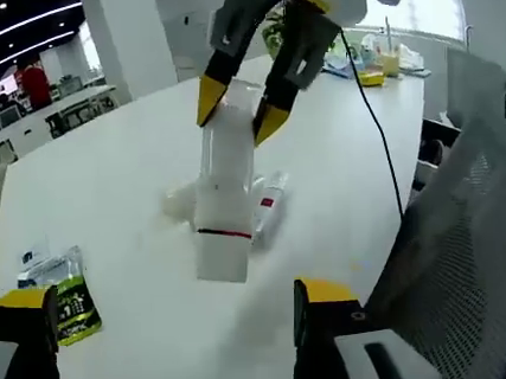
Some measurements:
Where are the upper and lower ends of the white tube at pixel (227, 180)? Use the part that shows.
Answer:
(232, 79) and (216, 280)
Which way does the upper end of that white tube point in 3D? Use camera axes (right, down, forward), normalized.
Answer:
(0.04, -0.94, 0.35)
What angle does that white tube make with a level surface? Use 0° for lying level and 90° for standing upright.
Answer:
32°
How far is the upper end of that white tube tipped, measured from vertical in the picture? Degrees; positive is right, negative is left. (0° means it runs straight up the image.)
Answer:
4
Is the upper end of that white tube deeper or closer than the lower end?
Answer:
deeper
